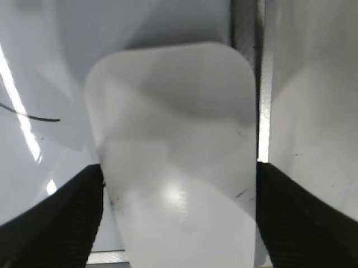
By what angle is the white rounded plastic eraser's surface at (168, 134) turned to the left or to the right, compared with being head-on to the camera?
left by 5 degrees
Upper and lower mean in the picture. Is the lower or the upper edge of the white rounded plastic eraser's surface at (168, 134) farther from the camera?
lower
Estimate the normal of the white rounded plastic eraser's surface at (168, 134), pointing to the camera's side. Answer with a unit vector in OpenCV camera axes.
(-0.04, 0.36, -0.93)
